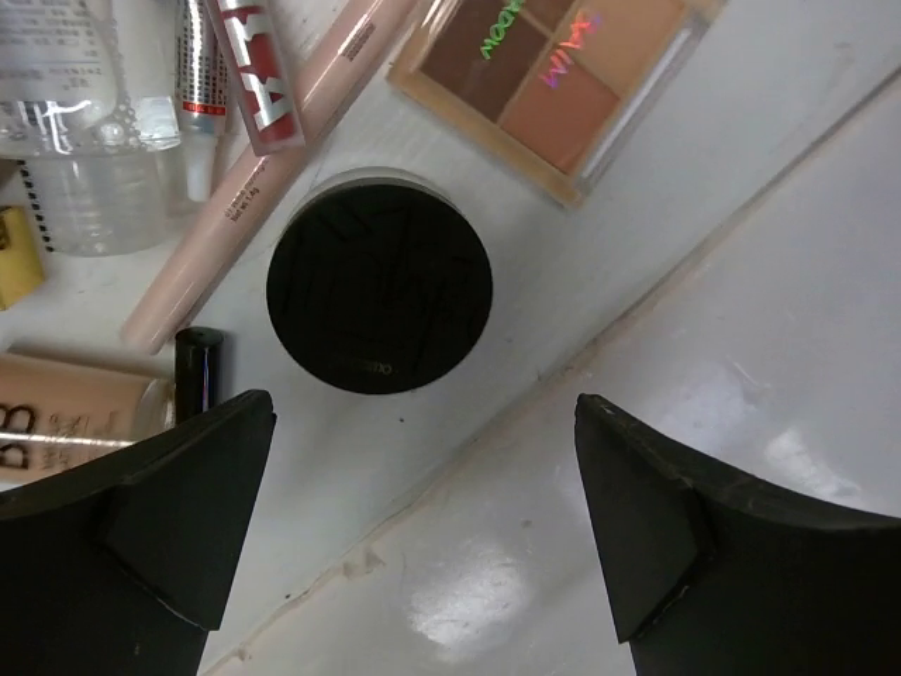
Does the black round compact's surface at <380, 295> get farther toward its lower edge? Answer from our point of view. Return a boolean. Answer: True
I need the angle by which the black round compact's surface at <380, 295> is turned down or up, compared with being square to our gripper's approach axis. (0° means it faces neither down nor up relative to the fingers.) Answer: Up by 27 degrees
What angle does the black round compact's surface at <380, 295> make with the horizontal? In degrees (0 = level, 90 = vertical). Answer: 2 degrees
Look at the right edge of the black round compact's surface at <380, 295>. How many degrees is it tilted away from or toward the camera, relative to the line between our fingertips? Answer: Away from the camera by 7 degrees
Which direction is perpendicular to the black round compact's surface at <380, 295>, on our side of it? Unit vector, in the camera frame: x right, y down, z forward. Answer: x=0.13, y=0.40, z=-0.91
